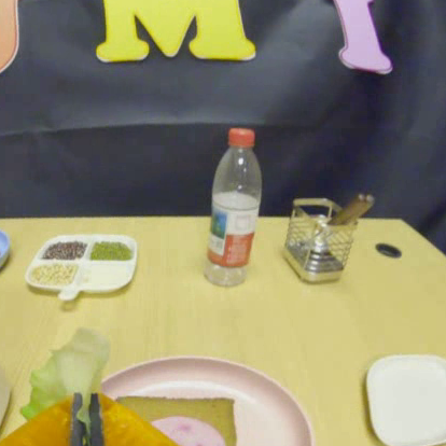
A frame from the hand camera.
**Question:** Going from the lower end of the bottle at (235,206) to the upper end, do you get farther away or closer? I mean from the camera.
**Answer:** Closer

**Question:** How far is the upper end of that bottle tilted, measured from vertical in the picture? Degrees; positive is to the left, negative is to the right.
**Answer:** -7

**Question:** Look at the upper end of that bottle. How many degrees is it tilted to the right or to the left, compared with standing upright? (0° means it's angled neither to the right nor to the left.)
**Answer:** To the right by 2 degrees

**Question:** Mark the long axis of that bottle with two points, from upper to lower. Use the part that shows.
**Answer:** (241,128) and (222,285)

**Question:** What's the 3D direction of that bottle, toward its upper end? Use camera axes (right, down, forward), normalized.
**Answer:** x=0.11, y=-0.94, z=-0.31

